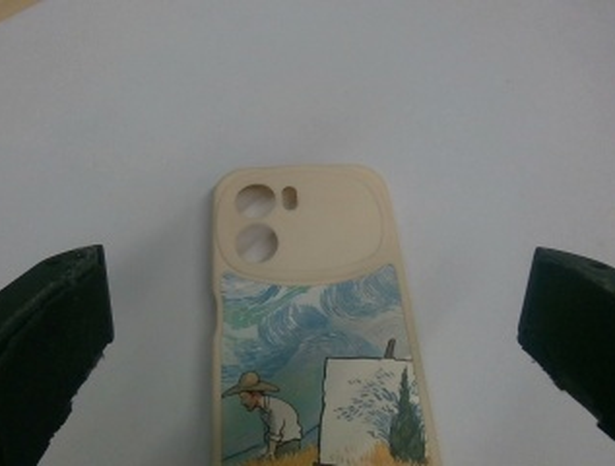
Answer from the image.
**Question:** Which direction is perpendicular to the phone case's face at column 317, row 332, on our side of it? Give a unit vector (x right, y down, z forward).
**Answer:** x=0.11, y=-0.43, z=-0.89

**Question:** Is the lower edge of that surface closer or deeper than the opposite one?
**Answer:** Closer

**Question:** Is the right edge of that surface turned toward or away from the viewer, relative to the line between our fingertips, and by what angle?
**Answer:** 3° away

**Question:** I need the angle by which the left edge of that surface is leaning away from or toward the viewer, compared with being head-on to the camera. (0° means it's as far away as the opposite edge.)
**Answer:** 8° toward

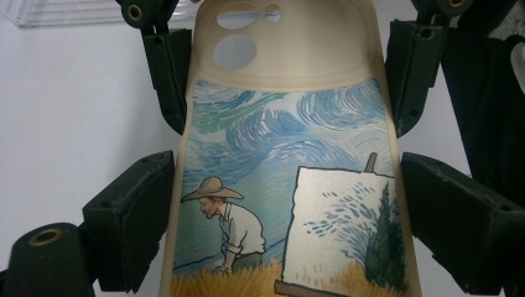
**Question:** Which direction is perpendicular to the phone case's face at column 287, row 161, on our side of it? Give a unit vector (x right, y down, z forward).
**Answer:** x=0.00, y=-0.34, z=-0.94

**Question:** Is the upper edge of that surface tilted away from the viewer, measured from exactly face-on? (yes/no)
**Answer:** Yes

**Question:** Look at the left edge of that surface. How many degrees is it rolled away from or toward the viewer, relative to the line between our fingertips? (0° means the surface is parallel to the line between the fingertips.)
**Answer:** 0°

